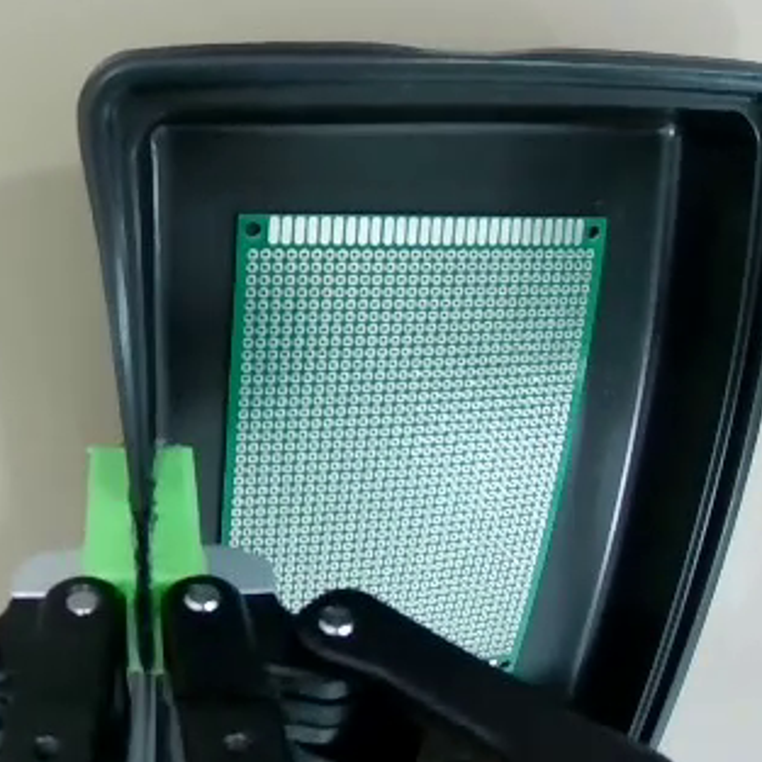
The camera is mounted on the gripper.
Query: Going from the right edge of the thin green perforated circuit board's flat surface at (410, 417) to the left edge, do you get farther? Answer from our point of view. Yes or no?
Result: no
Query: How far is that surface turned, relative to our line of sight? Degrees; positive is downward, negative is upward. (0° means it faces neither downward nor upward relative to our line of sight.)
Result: 27
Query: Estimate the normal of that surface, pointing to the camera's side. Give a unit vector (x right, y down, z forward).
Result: [0.29, 0.39, -0.87]
